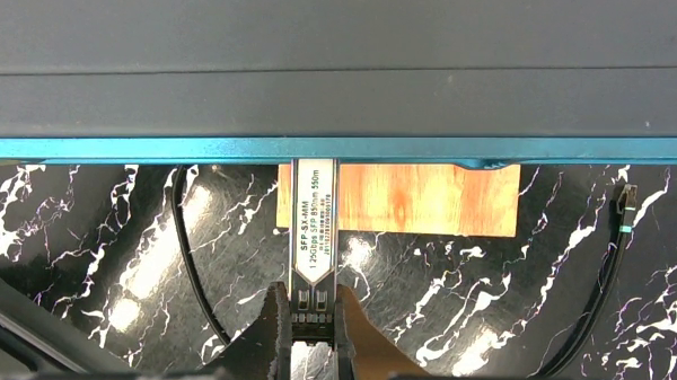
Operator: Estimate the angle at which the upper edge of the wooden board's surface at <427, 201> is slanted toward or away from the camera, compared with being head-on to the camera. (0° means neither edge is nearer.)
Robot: 2° toward
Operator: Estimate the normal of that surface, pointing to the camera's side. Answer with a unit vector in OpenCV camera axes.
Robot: (0.02, 0.00, -1.00)
